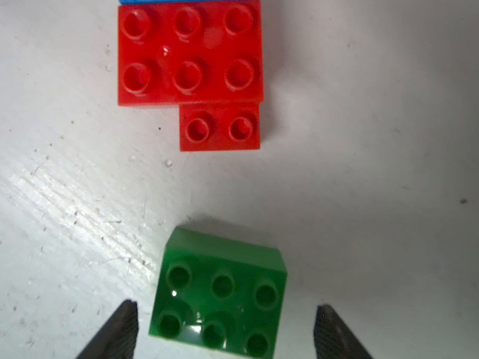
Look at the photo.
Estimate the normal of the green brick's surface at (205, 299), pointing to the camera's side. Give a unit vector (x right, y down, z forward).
(0.04, 0.20, -0.98)
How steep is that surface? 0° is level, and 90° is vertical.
7°.
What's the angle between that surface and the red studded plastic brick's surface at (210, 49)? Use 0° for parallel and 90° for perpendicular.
4°.
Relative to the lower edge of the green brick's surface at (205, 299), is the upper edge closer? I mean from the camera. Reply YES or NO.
YES
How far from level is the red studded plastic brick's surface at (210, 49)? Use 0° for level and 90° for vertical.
4°.
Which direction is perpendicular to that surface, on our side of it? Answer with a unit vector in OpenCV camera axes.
(0.00, 0.26, -0.97)
